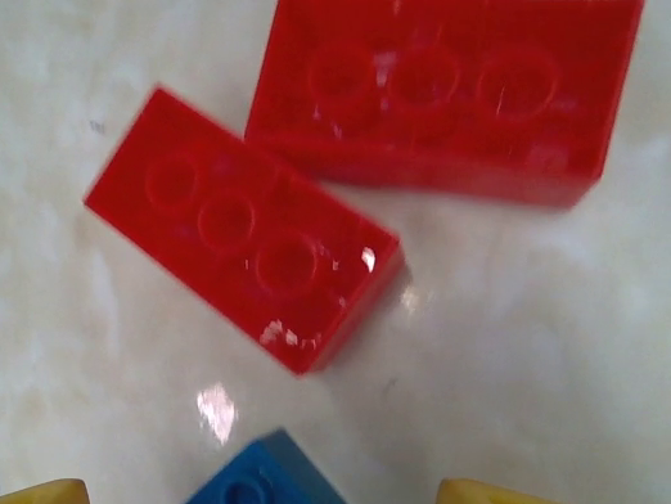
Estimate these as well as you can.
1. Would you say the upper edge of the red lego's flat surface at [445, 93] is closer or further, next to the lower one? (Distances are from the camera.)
Further.
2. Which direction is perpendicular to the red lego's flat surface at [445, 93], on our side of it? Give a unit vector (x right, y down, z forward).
(-0.20, -0.19, -0.96)
